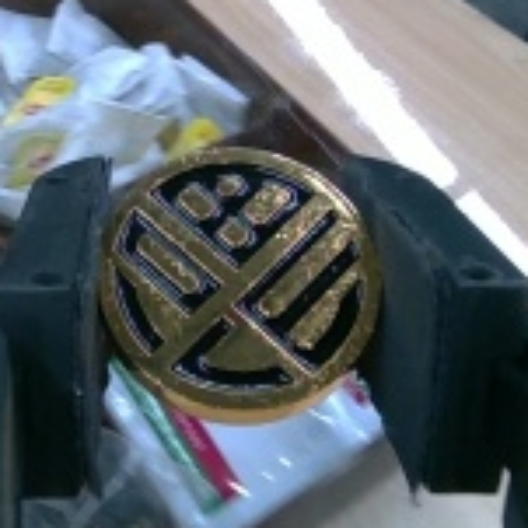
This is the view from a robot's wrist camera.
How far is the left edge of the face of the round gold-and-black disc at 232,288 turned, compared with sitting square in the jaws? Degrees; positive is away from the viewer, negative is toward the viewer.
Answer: 2
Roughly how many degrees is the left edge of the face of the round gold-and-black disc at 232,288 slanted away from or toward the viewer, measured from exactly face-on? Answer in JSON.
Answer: {"direction": "toward", "degrees": 3}
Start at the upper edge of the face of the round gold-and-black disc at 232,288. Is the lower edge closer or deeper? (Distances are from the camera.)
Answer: Closer
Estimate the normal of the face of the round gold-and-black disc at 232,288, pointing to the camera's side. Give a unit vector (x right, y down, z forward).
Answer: [0.08, -0.49, -0.87]
